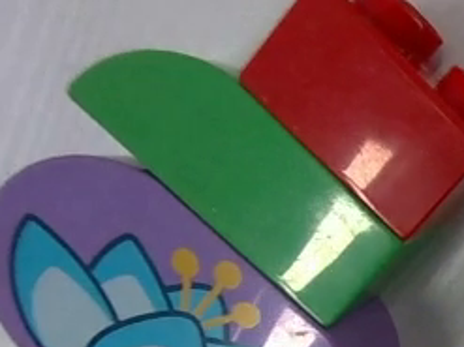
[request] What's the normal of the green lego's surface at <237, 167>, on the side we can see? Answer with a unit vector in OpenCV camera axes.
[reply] (-0.40, 0.05, -0.91)
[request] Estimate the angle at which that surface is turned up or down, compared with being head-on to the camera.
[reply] 3 degrees down
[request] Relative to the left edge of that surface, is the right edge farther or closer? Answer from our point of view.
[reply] Closer
